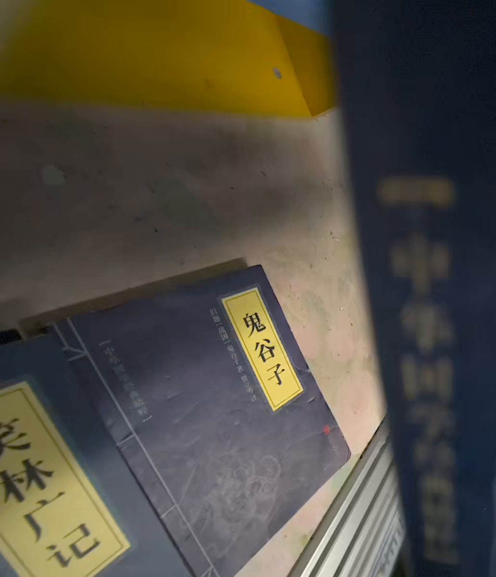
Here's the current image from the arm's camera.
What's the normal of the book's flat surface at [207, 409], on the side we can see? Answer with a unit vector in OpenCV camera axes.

x=0.54, y=-0.24, z=-0.81

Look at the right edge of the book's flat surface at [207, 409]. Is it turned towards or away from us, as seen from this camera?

Away from us.

